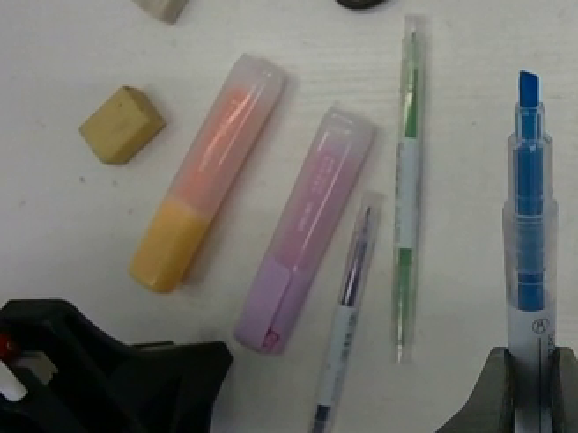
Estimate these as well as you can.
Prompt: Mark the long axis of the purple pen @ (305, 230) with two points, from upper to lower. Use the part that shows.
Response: (354, 115) and (255, 349)

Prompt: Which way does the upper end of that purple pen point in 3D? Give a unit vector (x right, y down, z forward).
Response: (0.37, -0.91, -0.15)

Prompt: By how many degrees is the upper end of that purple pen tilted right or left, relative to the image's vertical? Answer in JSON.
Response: {"direction": "right", "degrees": 23}

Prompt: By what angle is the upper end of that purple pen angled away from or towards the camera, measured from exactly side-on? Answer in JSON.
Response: {"direction": "towards", "degrees": 10}

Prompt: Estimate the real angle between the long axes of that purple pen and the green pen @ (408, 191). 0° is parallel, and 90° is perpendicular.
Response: 21°.

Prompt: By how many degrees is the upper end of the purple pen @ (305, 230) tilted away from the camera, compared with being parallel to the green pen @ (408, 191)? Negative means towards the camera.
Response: -5

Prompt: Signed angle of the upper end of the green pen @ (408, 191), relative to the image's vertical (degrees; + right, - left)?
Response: 2

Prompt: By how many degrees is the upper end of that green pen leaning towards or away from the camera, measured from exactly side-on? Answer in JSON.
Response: {"direction": "towards", "degrees": 1}

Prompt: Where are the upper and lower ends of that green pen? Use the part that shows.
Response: (415, 16) and (402, 360)

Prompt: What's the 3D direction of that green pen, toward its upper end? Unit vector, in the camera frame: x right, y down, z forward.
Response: (0.03, -1.00, -0.06)

